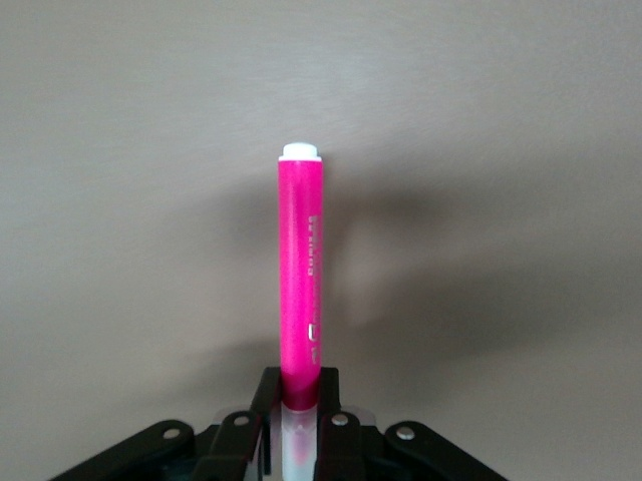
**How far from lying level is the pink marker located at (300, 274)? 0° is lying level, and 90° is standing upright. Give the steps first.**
Ends: upper (297, 143); lower (303, 410)
Axis, lower to upper (right, down, forward): (-0.01, -0.98, -0.22)
Up: (-0.06, 0.23, -0.97)
Result: 0°

